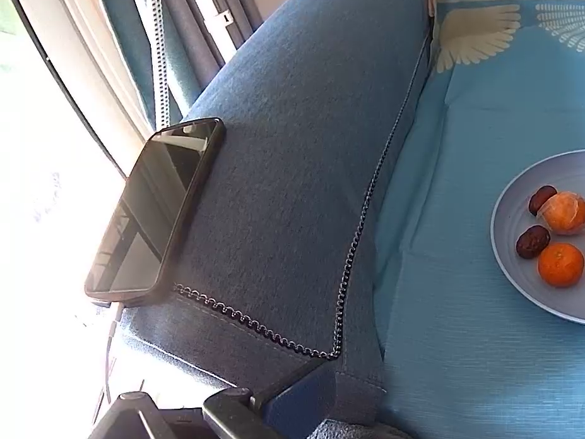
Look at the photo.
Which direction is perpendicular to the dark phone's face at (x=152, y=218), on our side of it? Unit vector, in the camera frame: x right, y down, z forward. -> (-0.30, -0.63, -0.72)
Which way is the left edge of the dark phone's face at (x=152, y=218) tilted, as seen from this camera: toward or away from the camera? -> away from the camera
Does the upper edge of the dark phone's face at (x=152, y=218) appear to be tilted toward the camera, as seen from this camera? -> no
